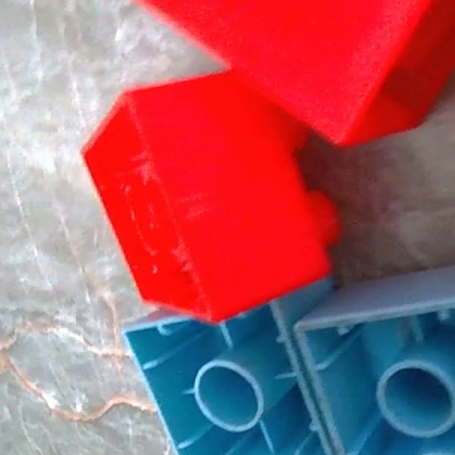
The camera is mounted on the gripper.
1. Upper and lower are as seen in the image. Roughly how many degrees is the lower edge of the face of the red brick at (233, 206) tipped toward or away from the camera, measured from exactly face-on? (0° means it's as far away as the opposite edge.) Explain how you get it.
Normal (right, down, forward): (0.34, -0.05, -0.94)
Result: toward by 5°
